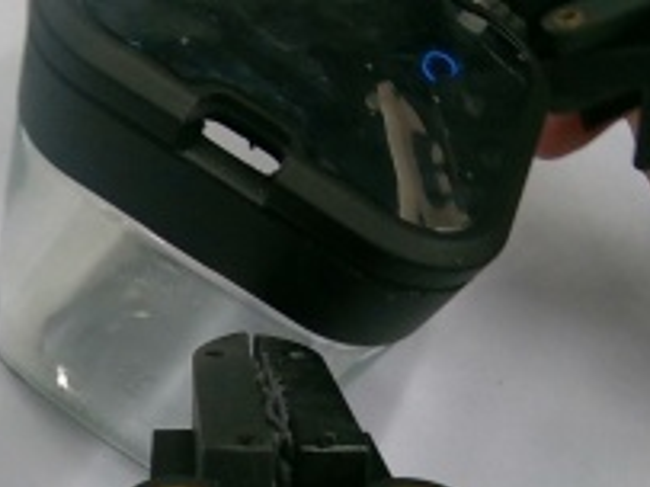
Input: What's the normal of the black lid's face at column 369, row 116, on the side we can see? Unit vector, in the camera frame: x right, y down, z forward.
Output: [0.49, -0.60, -0.63]
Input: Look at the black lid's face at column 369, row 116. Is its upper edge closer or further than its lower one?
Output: Further.
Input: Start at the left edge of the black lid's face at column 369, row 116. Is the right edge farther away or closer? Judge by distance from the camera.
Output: Farther away.
